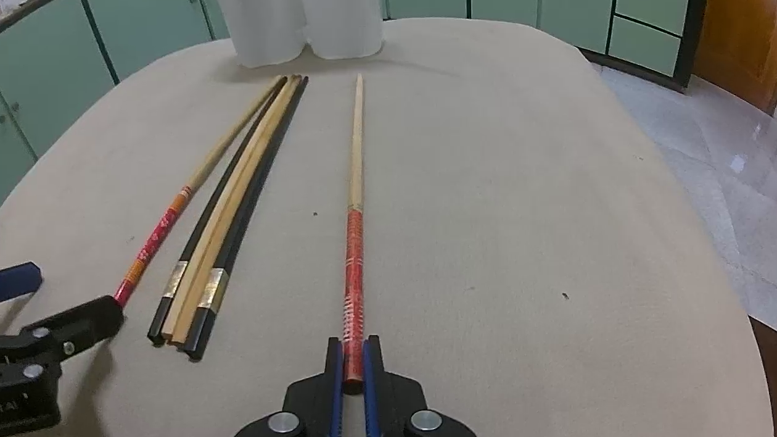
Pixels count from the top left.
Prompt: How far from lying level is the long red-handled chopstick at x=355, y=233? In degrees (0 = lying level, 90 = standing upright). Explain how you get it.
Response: Ends: upper x=358, y=74; lower x=351, y=392
Axis, lower to upper (right, down, forward): x=-0.04, y=-0.70, z=0.71
Up: x=-0.06, y=-0.71, z=-0.70
Result: 0 deg

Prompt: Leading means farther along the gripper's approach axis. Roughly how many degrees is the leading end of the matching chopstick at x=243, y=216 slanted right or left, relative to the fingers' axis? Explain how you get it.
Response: Ends: upper x=307, y=77; lower x=191, y=359
Axis, lower to upper (right, down, forward): x=0.03, y=-0.70, z=0.71
Fingers: x=-0.10, y=-0.17, z=0.98
Result: right by 7 deg

